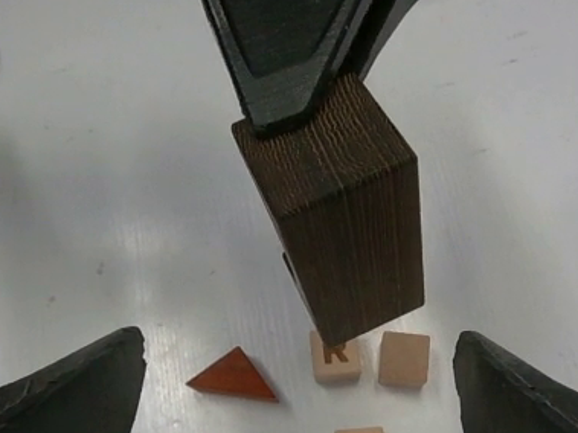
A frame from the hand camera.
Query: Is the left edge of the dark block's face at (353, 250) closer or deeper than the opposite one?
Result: closer
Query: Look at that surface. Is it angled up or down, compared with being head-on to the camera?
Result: down
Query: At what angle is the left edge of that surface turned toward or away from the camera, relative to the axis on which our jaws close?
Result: 18 degrees toward the camera
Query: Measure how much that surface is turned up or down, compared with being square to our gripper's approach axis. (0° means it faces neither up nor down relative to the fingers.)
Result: 1 degree down
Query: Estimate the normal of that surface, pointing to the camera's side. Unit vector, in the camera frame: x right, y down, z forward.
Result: x=0.27, y=0.68, z=-0.68
